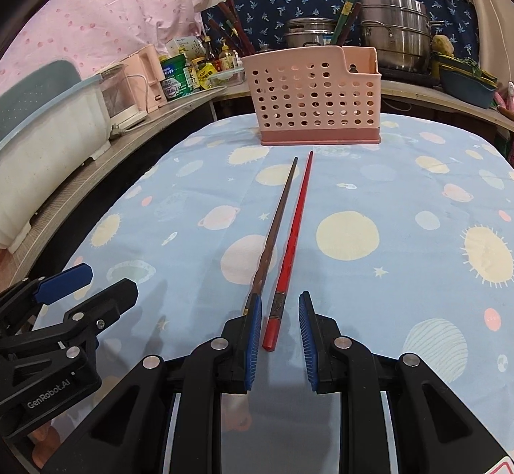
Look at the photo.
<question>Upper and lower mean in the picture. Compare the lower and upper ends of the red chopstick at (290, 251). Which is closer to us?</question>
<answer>Lower.</answer>
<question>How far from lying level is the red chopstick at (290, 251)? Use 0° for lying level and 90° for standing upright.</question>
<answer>0°.</answer>
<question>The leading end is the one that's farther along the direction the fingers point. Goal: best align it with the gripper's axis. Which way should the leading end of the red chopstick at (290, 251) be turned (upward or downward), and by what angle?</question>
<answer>Turn it 36° down.</answer>
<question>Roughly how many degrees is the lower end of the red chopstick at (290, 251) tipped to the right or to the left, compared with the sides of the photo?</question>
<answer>13° left.</answer>
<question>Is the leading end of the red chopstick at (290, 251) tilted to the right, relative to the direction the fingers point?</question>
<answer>Yes.</answer>
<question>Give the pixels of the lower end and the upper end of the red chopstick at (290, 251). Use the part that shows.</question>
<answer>(266, 351) and (311, 151)</answer>
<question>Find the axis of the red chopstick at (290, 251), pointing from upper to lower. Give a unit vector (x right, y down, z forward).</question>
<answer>x=-0.27, y=0.73, z=-0.63</answer>
